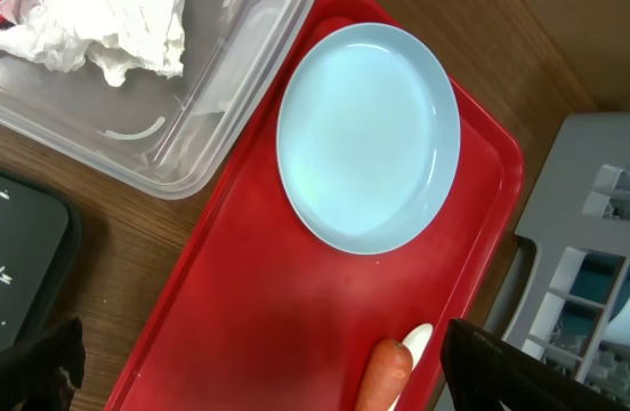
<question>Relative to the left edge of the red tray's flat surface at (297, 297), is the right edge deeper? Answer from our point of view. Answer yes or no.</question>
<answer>yes</answer>
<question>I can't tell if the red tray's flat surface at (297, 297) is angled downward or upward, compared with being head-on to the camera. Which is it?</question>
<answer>downward</answer>
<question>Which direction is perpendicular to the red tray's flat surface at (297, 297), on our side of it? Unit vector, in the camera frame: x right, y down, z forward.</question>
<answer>(0.51, 0.12, -0.85)</answer>
